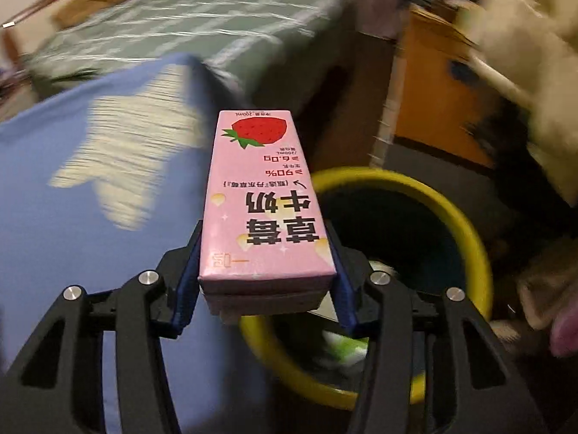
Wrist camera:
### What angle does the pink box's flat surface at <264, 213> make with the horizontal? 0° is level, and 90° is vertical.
10°

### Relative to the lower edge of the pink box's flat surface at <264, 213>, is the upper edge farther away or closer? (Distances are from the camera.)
farther away

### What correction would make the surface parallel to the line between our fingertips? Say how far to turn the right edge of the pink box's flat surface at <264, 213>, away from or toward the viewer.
turn it 1° toward the viewer

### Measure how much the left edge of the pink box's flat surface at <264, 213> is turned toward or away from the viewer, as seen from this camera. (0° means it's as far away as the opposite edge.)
2° toward

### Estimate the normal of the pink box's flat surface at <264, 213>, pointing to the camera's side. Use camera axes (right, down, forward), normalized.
(0.10, -0.62, -0.78)

